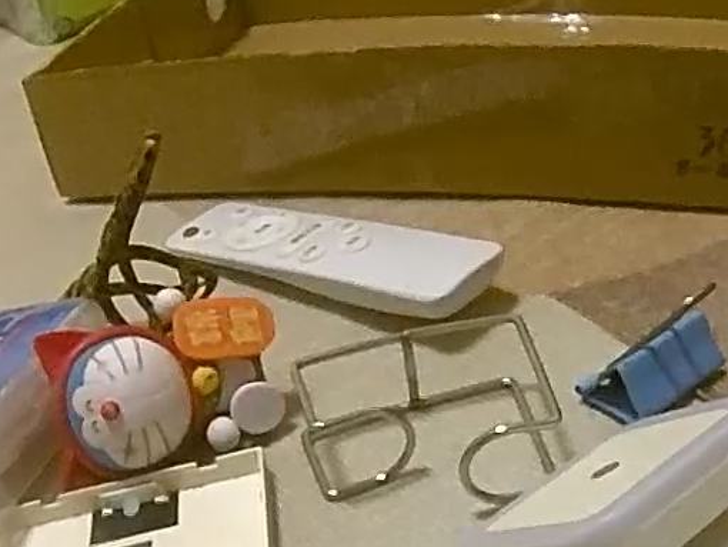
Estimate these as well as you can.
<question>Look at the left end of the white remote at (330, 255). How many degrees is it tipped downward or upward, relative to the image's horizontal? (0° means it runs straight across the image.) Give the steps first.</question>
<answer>Ends: left (165, 224); right (495, 290)
Result: 11° up.</answer>
